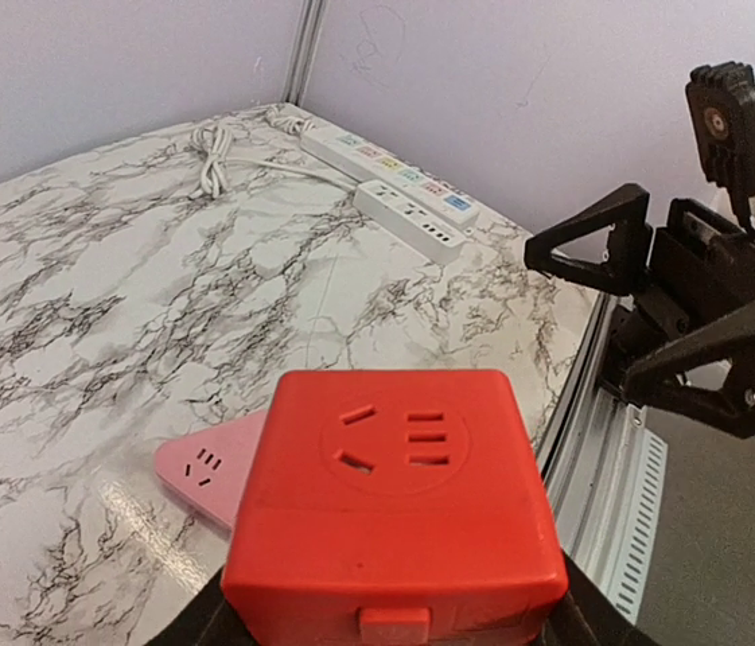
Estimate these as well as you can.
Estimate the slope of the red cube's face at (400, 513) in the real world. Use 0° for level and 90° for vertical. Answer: 21 degrees
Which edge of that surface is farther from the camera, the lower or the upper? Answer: upper
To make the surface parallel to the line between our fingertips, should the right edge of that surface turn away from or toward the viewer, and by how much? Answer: turn it 1 degree toward the viewer
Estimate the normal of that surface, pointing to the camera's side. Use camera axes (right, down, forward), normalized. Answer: (-0.02, -0.86, -0.51)
